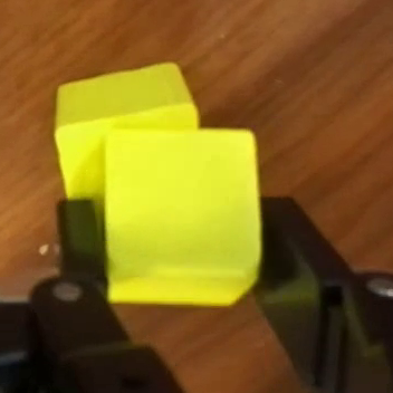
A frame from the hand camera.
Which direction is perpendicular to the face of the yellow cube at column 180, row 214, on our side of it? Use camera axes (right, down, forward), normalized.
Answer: [0.18, -0.26, -0.95]
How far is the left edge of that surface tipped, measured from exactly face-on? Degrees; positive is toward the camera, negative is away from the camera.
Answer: 10
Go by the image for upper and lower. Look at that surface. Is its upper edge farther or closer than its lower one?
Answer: Farther
